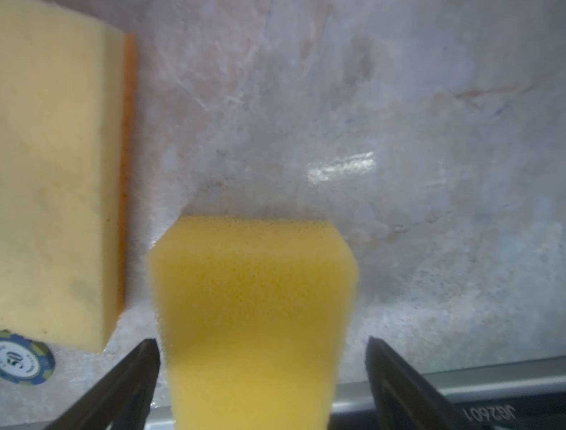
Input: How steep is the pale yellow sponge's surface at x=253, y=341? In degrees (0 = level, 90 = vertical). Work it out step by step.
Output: Normal (right, down, forward): x=0.05, y=0.39, z=-0.92
Up: x=0.03, y=0.38, z=-0.92
Result: 1 deg
